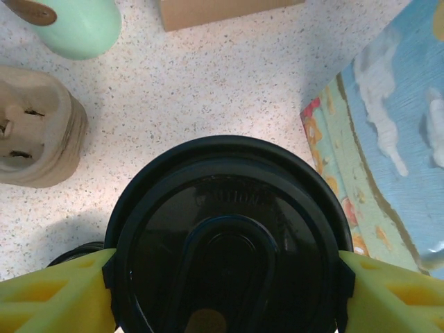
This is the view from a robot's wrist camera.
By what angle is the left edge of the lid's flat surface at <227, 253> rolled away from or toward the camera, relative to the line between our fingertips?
toward by 2°

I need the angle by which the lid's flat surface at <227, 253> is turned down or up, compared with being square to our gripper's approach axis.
up by 27°

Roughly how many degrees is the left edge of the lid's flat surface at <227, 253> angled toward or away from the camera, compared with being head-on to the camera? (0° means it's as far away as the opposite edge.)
toward by 2°

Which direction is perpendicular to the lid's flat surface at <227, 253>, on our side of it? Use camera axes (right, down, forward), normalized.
[0.01, 0.01, -1.00]

